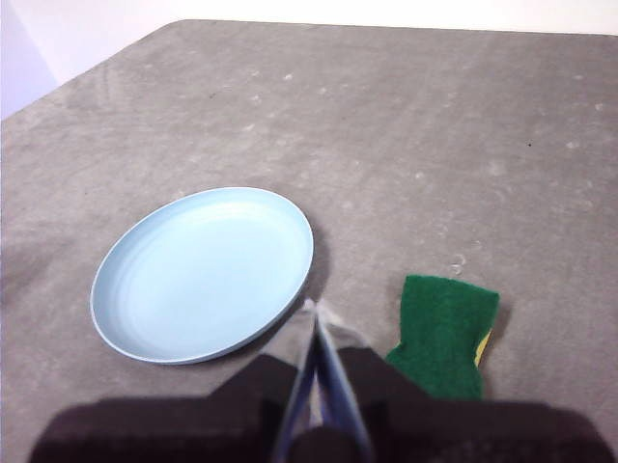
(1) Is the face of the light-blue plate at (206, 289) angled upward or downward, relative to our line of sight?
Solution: up
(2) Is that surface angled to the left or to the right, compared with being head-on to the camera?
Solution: left
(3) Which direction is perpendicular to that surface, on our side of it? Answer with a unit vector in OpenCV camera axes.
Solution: [-0.17, -0.70, -0.70]
